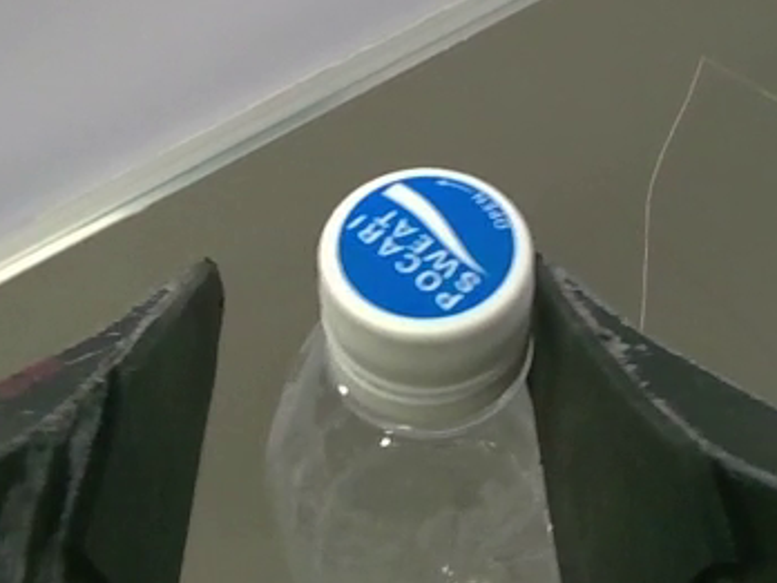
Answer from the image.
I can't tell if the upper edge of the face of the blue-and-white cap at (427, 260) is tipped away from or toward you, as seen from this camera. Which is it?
Away from me.

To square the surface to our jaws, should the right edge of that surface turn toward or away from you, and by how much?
Turn it away from me by 5 degrees.

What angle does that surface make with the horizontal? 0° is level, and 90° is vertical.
5 degrees.

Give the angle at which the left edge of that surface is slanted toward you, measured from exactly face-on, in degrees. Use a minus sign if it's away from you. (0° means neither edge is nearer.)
-3

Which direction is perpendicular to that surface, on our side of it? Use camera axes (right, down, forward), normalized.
[-0.08, -0.50, -0.86]

